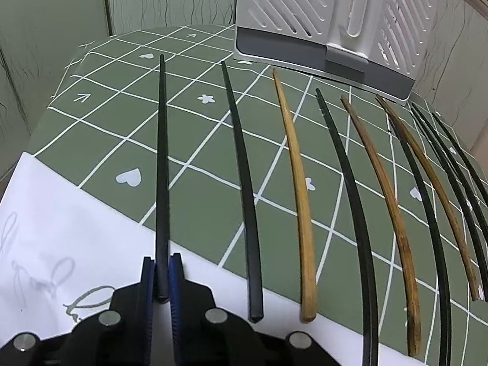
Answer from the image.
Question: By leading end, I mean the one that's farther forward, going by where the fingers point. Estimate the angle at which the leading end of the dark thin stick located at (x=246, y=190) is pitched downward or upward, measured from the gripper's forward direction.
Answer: Upward by 38 deg.

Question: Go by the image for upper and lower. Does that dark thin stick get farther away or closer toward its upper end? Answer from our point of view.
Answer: Farther away.

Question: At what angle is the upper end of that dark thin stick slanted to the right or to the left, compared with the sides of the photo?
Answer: To the left by 7 deg.

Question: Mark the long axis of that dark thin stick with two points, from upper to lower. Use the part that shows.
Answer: (x=222, y=61) and (x=255, y=322)

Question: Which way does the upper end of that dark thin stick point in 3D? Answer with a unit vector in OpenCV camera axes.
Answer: x=-0.10, y=-0.76, z=0.64

